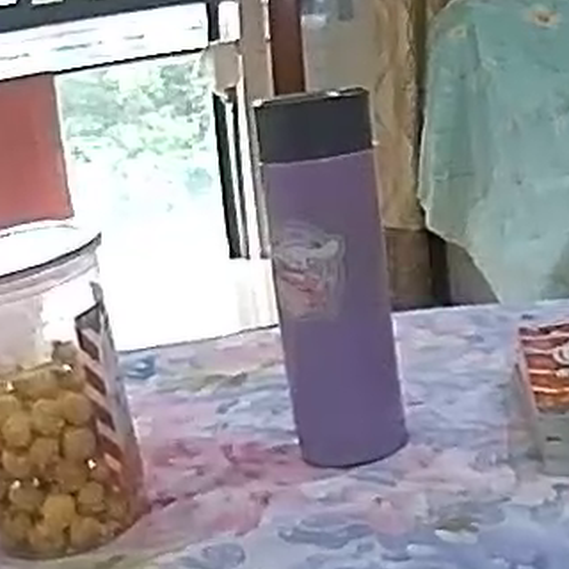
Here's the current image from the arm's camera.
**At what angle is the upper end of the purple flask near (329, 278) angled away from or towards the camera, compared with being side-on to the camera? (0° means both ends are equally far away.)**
11° towards the camera.

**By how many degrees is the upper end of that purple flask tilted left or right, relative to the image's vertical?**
7° left.

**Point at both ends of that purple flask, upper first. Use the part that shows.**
(309, 90) and (357, 466)

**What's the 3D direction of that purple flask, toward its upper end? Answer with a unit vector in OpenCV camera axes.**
(-0.15, -0.97, -0.18)

